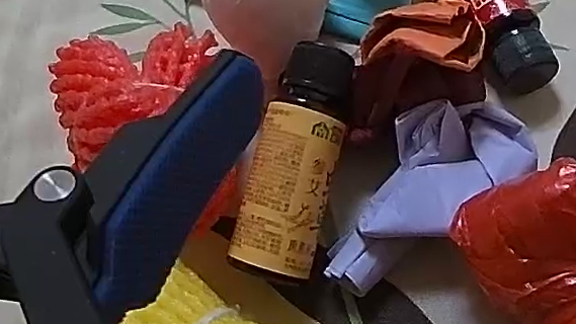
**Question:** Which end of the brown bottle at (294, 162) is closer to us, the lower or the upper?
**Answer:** The lower end.

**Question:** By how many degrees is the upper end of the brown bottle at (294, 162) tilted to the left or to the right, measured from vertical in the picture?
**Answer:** 15° to the right.

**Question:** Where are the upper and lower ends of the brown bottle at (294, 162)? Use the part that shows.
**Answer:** (328, 46) and (264, 277)

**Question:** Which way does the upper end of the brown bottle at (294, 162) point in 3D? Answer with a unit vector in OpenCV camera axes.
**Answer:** [0.29, -0.95, 0.15]

